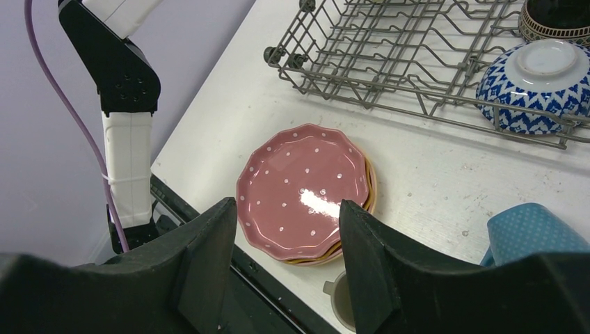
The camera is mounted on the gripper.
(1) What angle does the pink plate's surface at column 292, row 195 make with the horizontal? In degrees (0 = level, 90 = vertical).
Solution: 8 degrees
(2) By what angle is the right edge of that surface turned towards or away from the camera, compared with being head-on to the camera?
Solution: towards by 26 degrees
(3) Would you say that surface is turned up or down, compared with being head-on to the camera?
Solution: up
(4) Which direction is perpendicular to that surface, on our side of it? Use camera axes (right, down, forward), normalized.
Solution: x=-0.40, y=-0.40, z=-0.83
